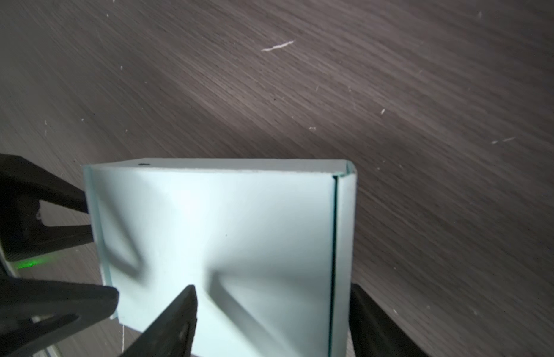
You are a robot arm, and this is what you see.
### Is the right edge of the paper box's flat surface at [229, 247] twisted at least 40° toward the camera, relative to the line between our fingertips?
No.

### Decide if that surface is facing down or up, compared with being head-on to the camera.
Down.

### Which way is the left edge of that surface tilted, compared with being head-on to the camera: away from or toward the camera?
Away.

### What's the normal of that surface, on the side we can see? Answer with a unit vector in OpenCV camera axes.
x=-0.33, y=0.13, z=-0.93

